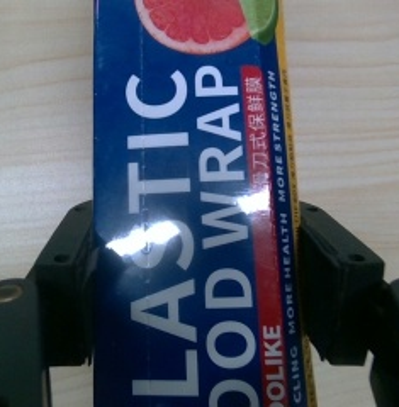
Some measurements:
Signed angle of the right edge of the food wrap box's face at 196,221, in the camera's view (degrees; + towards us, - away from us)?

-4

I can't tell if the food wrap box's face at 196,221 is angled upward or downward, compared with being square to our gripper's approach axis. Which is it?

upward

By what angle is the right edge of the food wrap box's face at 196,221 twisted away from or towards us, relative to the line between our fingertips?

2° towards us

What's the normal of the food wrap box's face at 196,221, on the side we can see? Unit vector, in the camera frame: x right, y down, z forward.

(0.07, -0.18, -0.98)

